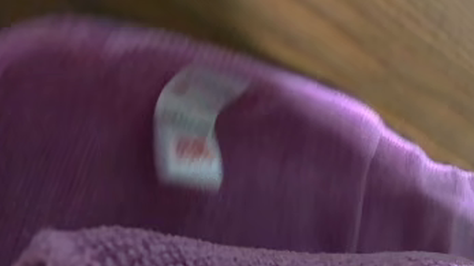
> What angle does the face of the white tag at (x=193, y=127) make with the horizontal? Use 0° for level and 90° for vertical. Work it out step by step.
Normal (right, down, forward): [0.61, 0.02, -0.79]
Up: [0.60, 0.02, -0.80]
Result: 1 degree
